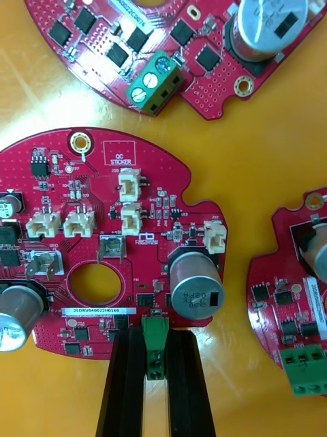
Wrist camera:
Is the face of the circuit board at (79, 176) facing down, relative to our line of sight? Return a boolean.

True

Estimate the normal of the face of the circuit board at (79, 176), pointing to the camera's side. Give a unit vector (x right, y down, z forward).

x=0.03, y=0.34, z=-0.94

